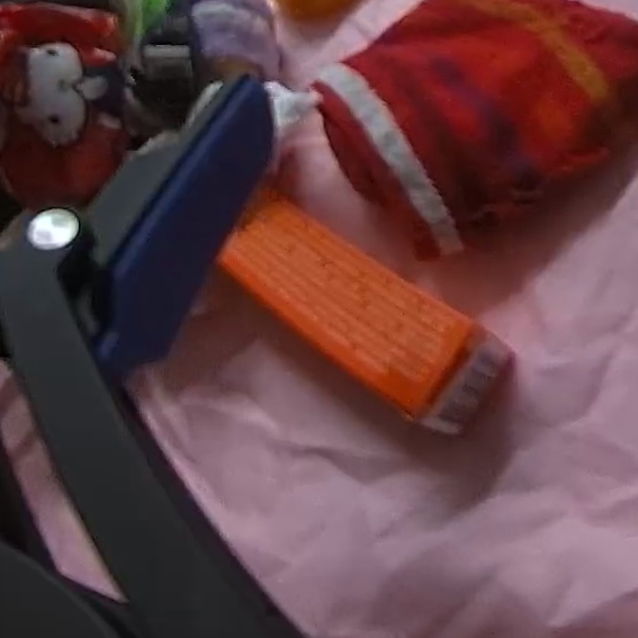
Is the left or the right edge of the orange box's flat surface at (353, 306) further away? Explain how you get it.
Normal (right, down, forward): x=-0.52, y=-0.31, z=-0.80
Result: Left

